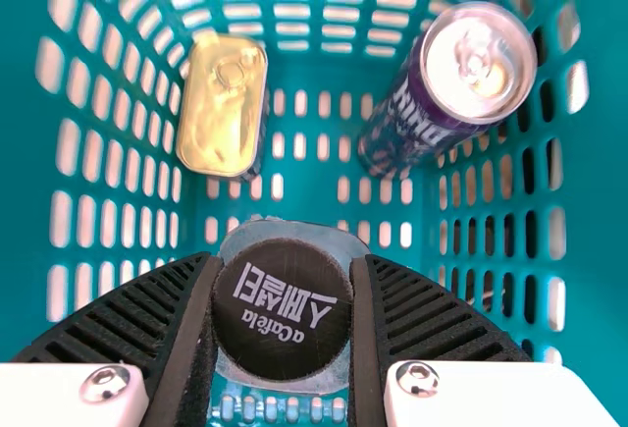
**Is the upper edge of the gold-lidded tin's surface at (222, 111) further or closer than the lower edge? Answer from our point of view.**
Further.

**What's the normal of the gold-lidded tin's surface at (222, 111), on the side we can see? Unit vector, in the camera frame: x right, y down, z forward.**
[0.04, -0.13, -0.99]

